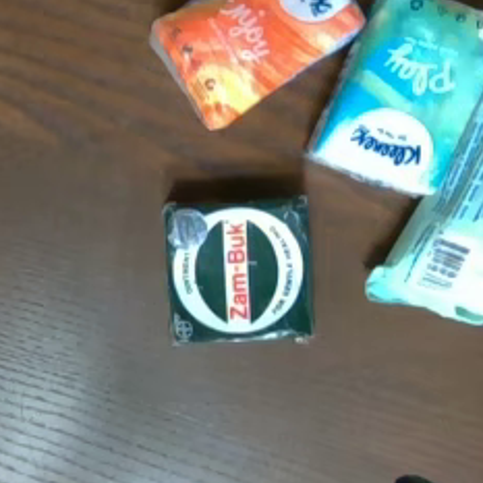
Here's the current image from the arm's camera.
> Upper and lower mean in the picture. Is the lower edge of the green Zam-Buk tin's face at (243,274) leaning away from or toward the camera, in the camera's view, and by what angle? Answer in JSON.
{"direction": "away", "degrees": 8}
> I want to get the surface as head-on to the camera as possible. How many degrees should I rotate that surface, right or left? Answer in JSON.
{"turn": "left", "degrees": 6}
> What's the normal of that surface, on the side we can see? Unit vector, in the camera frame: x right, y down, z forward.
x=0.11, y=0.09, z=-0.99
